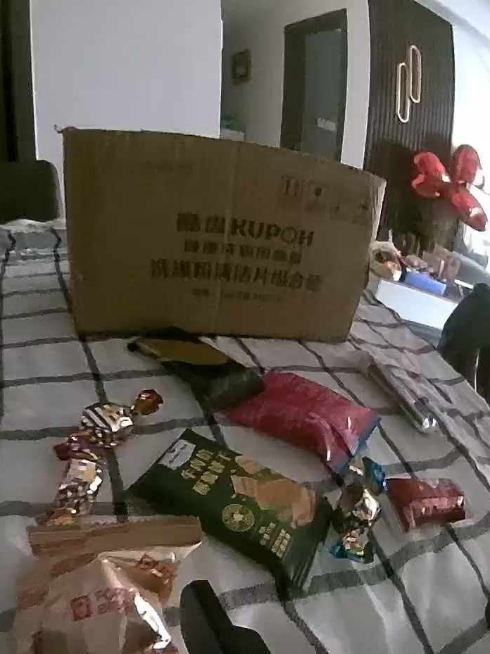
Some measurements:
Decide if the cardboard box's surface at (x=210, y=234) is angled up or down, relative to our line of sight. down
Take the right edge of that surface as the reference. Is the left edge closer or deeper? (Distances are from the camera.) closer
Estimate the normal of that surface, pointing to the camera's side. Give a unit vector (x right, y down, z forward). (0.33, 0.46, -0.82)
